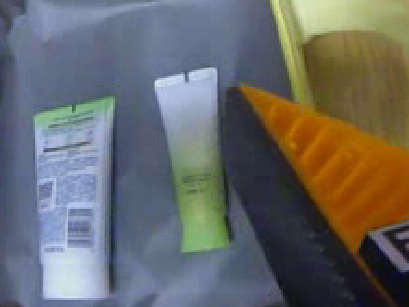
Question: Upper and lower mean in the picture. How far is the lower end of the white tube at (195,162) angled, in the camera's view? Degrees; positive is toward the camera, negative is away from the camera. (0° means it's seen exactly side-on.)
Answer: 7

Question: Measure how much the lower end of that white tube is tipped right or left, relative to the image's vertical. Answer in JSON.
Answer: {"direction": "right", "degrees": 9}

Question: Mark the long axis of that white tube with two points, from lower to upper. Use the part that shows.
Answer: (207,250) and (181,71)

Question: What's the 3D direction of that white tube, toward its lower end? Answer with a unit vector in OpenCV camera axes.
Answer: x=0.16, y=0.98, z=-0.13

